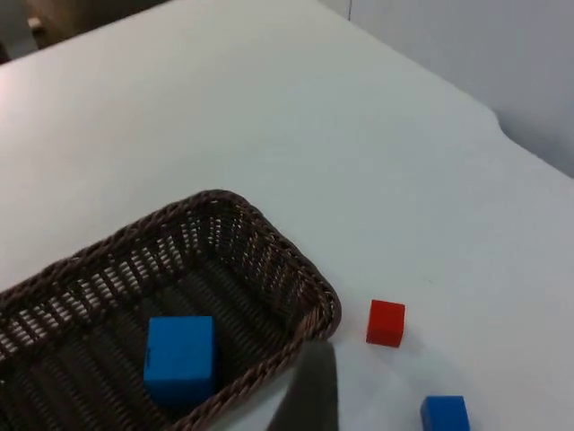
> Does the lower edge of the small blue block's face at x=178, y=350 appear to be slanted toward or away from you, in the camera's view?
toward me
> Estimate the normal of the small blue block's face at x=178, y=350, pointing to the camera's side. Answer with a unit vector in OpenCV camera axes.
[0.05, -0.63, -0.77]
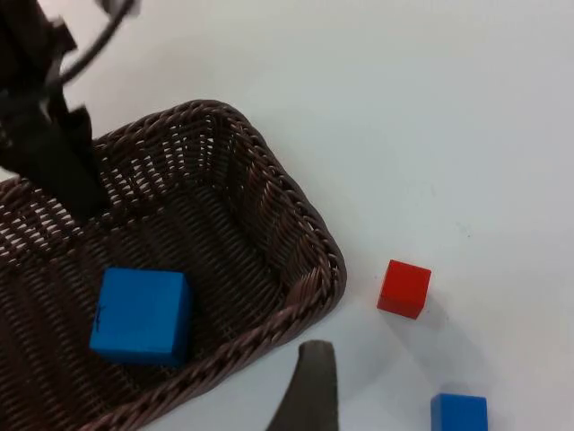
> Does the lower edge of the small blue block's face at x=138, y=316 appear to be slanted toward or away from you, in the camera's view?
toward me
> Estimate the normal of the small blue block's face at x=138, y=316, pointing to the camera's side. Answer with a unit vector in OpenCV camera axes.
[0.02, -0.45, -0.89]
